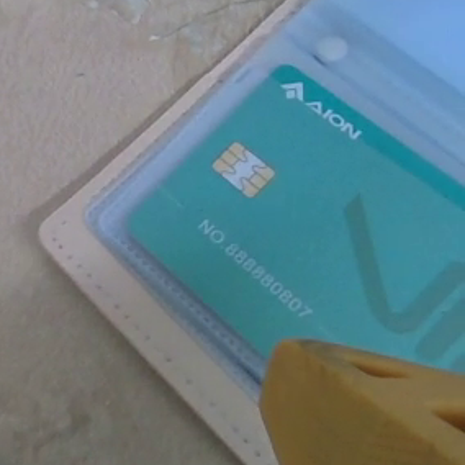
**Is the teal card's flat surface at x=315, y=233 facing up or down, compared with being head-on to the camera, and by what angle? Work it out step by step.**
Normal (right, down, forward): [0.14, -0.15, -0.98]
Result: Up by 9 deg.

